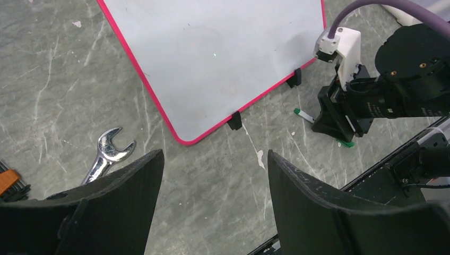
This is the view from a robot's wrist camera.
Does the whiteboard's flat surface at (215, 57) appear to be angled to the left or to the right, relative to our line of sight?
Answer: right
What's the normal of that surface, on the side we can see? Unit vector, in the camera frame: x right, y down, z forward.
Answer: x=0.55, y=0.27, z=-0.79
